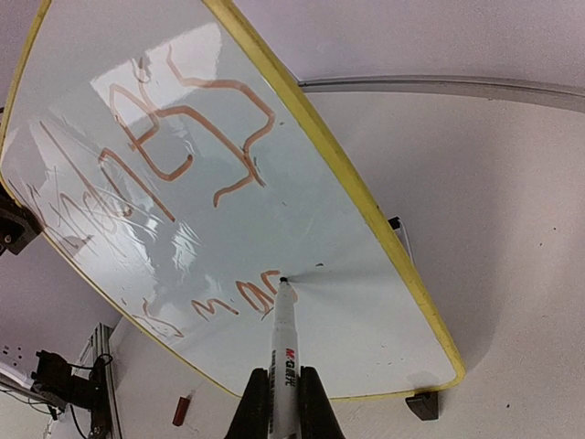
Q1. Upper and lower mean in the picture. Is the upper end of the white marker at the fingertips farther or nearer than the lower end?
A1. farther

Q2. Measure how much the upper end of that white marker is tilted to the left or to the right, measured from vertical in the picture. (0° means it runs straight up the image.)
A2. to the right by 1 deg

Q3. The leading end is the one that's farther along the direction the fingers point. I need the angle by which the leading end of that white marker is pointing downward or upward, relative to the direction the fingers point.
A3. downward by 4 deg

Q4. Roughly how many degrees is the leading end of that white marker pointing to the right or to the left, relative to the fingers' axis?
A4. 0 deg

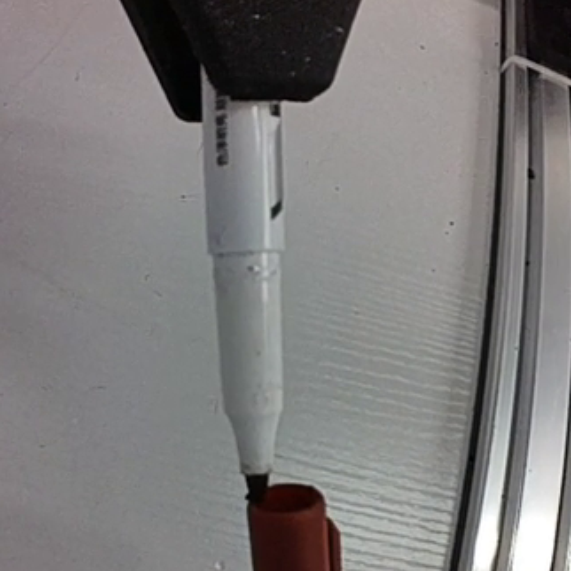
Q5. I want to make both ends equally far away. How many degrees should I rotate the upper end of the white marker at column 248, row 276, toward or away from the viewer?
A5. turn it away from the viewer by 5 deg

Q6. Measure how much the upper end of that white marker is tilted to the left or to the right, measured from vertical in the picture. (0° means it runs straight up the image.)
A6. to the left by 2 deg

